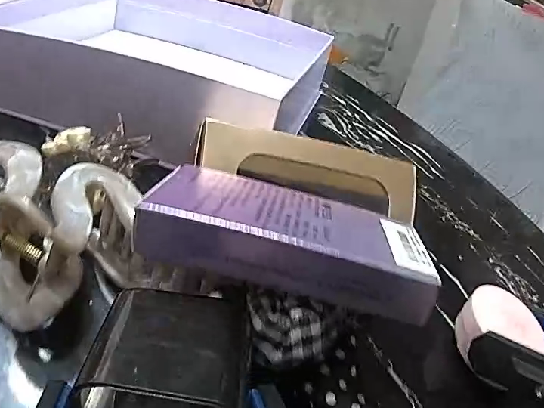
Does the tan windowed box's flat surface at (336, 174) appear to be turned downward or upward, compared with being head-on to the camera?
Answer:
Up
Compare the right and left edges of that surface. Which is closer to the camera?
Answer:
Left
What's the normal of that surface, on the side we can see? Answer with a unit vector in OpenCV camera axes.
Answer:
(0.26, -0.11, -0.96)
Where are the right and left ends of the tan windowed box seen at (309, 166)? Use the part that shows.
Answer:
(418, 199) and (198, 138)
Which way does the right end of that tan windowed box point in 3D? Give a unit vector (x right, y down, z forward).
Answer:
(0.95, 0.22, 0.24)
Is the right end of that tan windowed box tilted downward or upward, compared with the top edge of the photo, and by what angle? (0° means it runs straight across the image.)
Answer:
Down by 15°
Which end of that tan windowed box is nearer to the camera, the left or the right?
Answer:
Left
